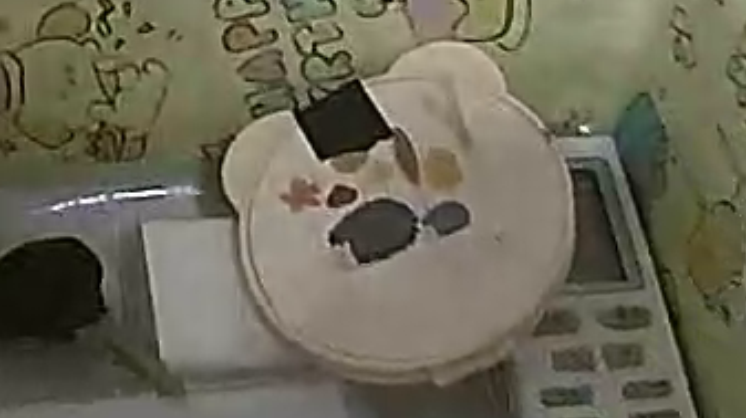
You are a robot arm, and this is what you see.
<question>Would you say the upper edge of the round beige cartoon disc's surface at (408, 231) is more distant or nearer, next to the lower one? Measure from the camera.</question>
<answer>More distant.</answer>
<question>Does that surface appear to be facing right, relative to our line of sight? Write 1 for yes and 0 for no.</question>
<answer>0</answer>
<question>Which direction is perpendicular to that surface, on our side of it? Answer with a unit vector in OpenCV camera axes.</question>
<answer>x=-0.15, y=-0.47, z=-0.87</answer>
